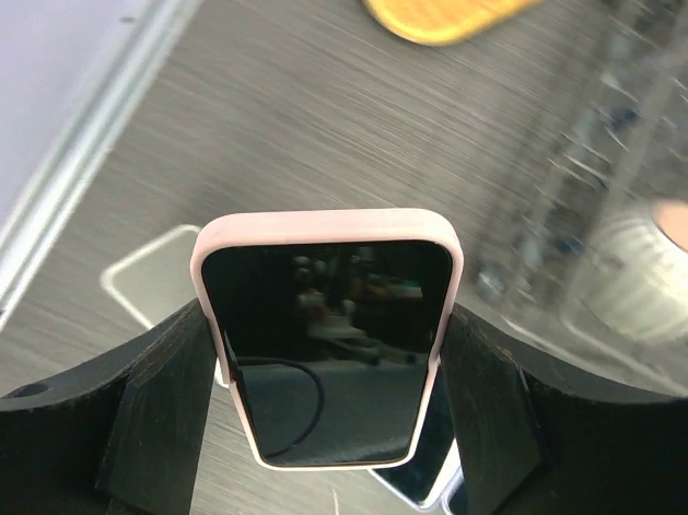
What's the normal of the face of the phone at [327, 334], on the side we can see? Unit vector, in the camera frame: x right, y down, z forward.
[0.03, 0.62, -0.78]
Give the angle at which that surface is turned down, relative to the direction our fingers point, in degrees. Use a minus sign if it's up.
-12
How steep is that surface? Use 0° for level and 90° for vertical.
43 degrees
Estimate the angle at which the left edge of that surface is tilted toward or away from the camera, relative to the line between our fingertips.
0 degrees
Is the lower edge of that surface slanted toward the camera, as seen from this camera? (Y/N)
N
